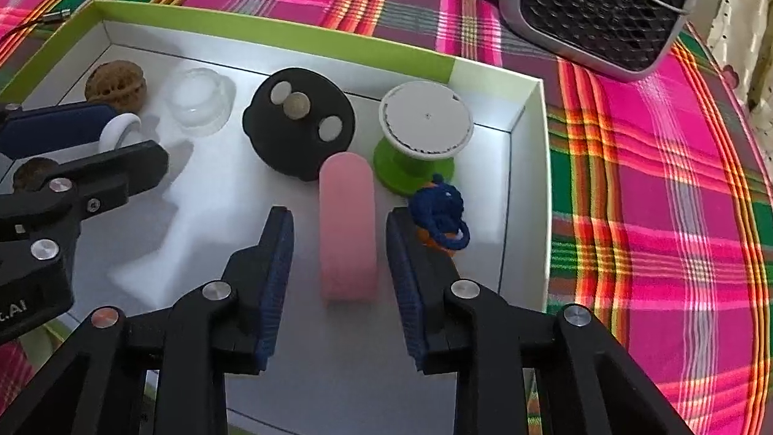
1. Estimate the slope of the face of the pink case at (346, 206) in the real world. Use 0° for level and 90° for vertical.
7°
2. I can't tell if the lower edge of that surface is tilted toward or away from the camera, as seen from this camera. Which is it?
toward the camera
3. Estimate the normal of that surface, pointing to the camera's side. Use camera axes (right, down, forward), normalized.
x=0.08, y=-0.32, z=-0.94
